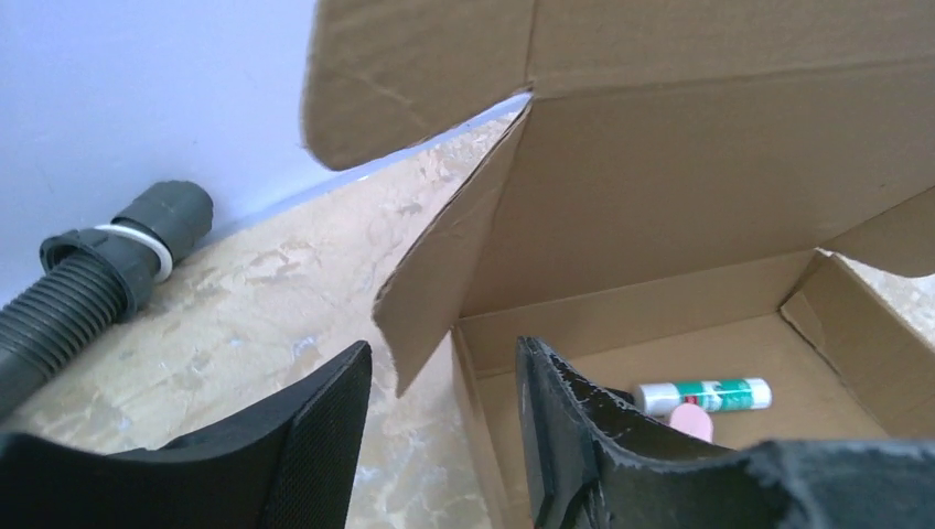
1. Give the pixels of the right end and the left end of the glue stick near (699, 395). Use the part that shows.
(771, 394) and (634, 396)
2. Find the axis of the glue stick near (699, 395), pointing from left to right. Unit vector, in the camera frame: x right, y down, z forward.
x=0.99, y=0.03, z=0.12
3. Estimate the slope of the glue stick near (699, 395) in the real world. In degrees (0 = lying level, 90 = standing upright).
5 degrees
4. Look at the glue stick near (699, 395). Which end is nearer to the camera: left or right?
left
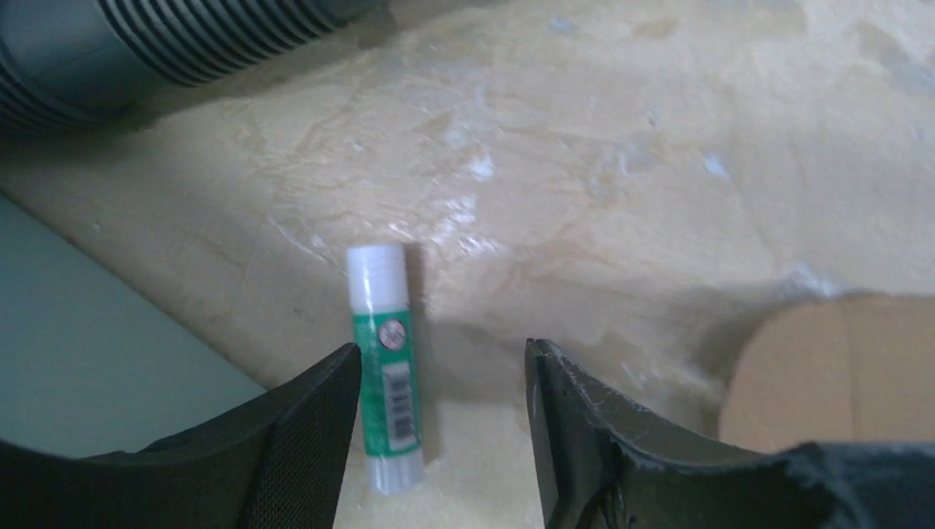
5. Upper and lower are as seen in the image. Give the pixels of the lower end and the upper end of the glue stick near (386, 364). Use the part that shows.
(401, 491) and (373, 246)
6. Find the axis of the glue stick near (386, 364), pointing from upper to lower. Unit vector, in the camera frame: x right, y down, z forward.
x=0.11, y=0.99, z=-0.02
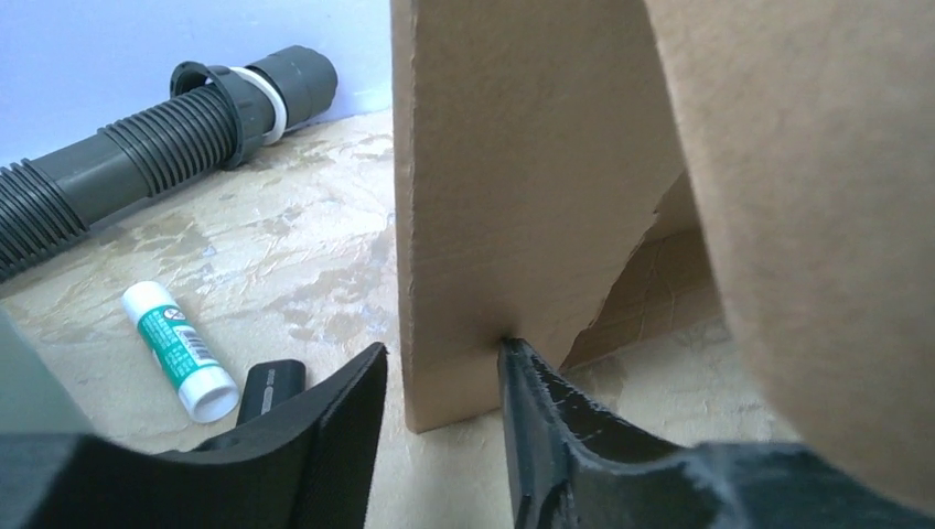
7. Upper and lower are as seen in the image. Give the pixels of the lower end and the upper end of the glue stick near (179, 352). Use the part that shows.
(222, 417) and (134, 285)
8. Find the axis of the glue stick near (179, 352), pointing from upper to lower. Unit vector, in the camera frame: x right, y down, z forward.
x=0.70, y=0.51, z=-0.50
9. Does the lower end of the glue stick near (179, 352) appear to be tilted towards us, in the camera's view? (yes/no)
yes
